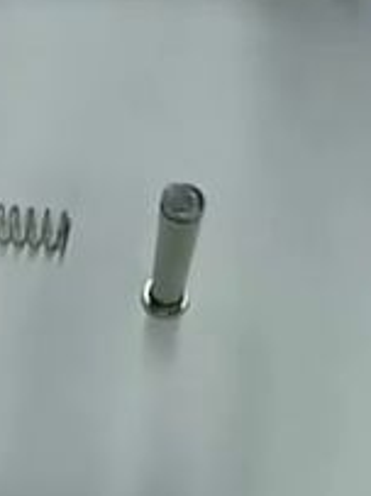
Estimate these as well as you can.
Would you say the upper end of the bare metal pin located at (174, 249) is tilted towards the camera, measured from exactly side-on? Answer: Yes.
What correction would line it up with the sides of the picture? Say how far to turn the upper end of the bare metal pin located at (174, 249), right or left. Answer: Turn it 9° left.
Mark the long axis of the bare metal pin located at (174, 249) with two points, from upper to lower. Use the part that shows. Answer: (185, 183) and (163, 315)
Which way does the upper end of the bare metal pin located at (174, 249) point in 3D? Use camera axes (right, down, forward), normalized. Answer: [0.11, -0.54, -0.84]
